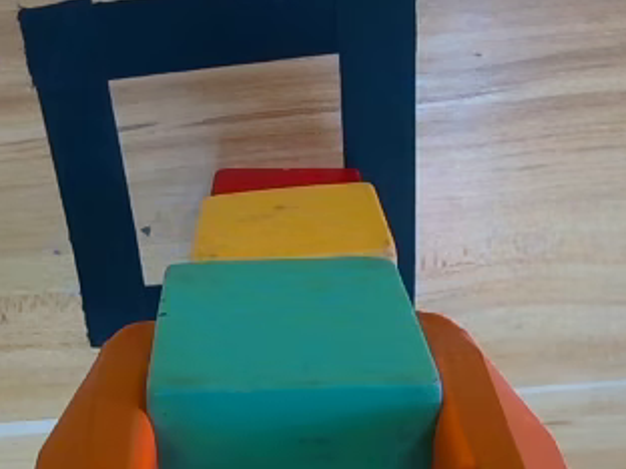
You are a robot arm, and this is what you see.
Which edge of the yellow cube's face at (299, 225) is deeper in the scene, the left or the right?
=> Left
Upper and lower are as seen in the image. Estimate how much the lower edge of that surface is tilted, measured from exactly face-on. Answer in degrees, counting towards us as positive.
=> 63
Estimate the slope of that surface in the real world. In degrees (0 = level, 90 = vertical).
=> 86 deg
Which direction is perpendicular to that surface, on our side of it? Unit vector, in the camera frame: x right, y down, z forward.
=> x=-0.08, y=-0.89, z=-0.46
